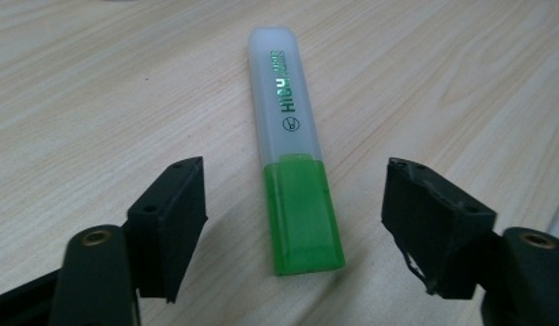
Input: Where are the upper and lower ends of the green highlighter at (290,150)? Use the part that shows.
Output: (269,26) and (311,272)
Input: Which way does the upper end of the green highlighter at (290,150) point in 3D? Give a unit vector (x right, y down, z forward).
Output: (-0.13, -0.89, 0.44)
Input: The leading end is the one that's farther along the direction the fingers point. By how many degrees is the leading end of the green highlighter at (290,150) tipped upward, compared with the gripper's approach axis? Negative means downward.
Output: 46
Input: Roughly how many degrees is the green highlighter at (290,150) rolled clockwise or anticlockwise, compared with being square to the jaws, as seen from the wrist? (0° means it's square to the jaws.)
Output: anticlockwise by 9 deg
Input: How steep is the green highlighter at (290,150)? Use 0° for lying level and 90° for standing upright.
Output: 2 deg
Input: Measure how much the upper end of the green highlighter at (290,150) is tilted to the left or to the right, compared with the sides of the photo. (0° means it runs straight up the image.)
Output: to the left by 10 deg
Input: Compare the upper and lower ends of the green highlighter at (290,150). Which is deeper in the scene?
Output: the upper end
